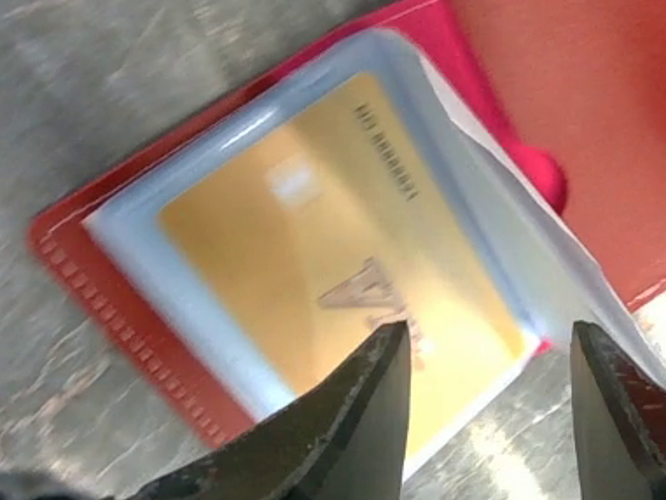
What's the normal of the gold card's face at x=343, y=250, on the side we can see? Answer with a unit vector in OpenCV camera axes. [0.34, 0.22, -0.91]
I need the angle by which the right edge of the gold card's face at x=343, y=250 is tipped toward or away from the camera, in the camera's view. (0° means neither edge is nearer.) away from the camera by 21 deg
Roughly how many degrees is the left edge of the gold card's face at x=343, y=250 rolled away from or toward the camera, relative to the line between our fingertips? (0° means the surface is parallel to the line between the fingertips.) toward the camera by 32 deg
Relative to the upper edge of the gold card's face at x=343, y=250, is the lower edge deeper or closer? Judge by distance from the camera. deeper
